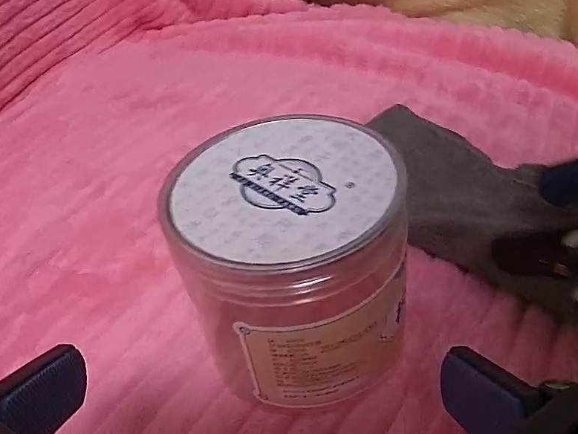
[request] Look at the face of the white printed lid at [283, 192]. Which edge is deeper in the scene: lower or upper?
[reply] upper
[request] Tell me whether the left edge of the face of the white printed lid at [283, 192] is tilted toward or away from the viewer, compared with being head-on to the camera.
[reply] away
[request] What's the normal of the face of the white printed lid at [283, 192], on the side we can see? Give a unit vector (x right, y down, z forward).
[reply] (-0.12, -0.73, -0.68)
